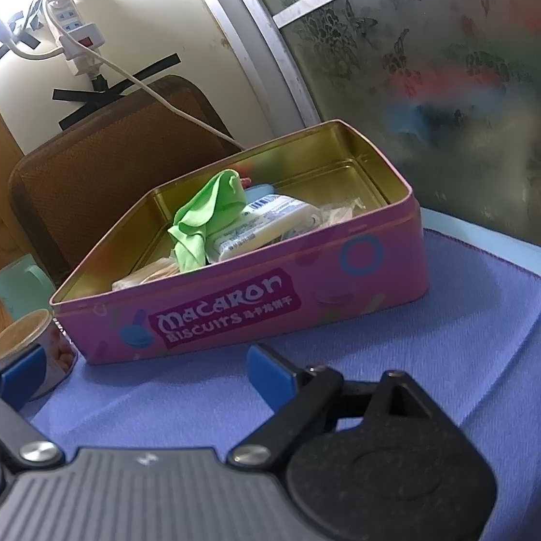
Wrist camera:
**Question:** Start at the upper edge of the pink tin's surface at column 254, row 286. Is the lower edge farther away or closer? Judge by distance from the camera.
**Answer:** farther away

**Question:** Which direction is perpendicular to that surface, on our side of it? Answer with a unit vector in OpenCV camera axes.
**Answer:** x=-0.03, y=0.54, z=-0.84

